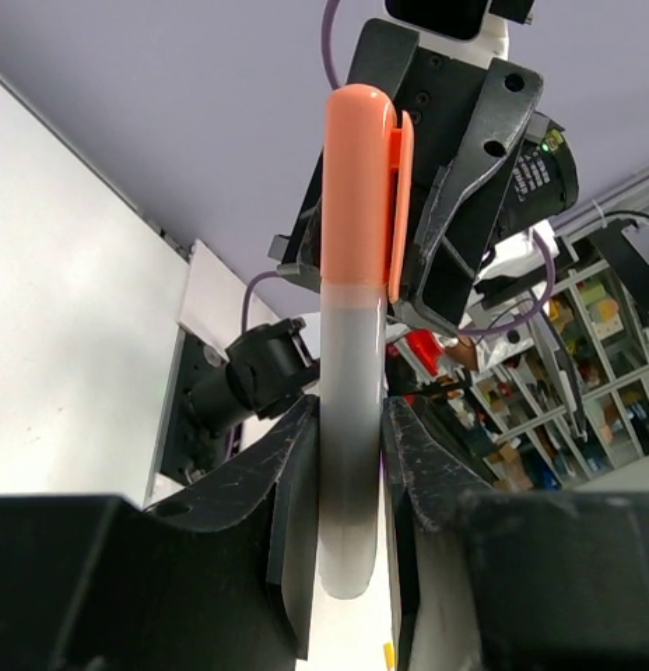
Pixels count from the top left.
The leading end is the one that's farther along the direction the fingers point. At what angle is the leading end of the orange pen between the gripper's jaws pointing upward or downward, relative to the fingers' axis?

Up by 54°.

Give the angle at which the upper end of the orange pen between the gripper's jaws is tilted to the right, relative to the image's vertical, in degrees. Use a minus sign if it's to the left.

3

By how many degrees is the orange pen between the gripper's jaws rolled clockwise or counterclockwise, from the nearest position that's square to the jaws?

CW by 5°.

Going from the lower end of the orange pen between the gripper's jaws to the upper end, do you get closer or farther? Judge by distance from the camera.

Closer.

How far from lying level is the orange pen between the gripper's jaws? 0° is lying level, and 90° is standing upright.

34°.

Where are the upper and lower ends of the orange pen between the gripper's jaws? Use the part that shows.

(369, 85) and (343, 597)

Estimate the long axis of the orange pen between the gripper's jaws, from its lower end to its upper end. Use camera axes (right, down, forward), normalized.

[0.03, -0.97, -0.25]

